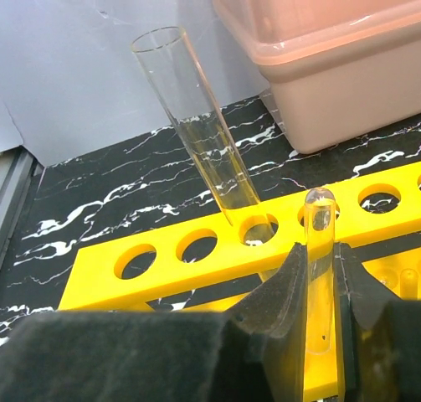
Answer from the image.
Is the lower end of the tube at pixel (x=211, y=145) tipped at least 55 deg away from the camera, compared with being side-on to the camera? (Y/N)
N
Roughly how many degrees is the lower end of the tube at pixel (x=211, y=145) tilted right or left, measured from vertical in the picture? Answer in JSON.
{"direction": "right", "degrees": 27}
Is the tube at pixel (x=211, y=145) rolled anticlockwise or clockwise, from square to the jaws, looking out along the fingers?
Anticlockwise
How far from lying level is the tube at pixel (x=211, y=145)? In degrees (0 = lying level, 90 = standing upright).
86 deg
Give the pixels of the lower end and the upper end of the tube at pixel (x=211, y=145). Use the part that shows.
(x=261, y=243) and (x=152, y=30)
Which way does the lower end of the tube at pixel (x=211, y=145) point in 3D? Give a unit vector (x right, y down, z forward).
(0.38, 0.64, 0.67)
